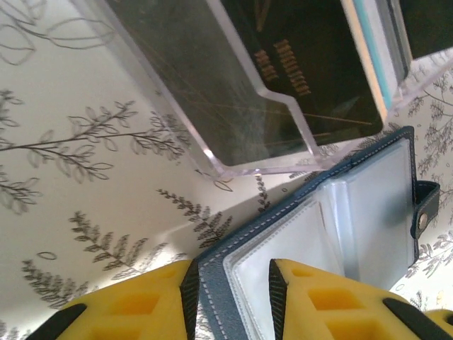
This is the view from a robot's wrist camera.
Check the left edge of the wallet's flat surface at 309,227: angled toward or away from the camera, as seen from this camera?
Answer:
toward
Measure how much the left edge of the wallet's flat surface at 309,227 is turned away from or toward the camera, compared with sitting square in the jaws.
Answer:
31 degrees toward
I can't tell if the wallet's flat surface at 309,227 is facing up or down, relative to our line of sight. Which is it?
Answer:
down
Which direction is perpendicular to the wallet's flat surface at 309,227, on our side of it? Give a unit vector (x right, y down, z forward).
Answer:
(0.50, 0.16, -0.85)
